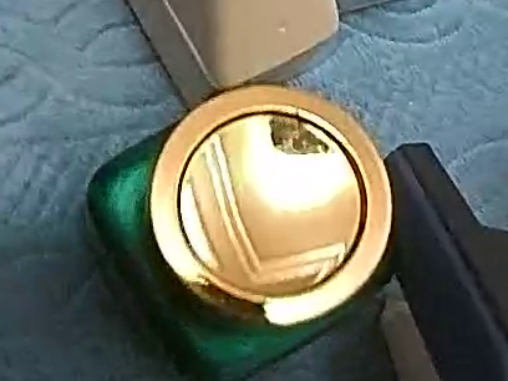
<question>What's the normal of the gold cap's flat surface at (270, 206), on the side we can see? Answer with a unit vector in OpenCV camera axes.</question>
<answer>[0.22, -0.29, -0.93]</answer>
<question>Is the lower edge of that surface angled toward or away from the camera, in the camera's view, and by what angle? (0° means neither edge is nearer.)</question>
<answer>Toward by 16 degrees</answer>
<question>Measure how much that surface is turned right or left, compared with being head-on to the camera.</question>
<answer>Right by 15 degrees</answer>
